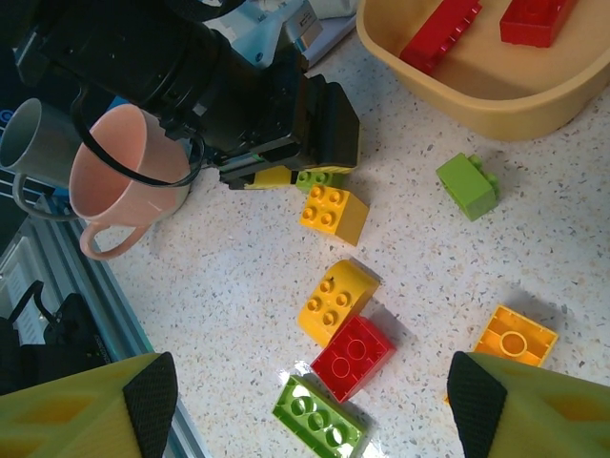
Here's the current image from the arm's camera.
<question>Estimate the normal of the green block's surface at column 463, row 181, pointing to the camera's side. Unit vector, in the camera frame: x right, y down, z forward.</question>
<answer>[-0.52, -0.26, -0.81]</answer>
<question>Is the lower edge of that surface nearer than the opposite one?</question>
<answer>Yes.</answer>
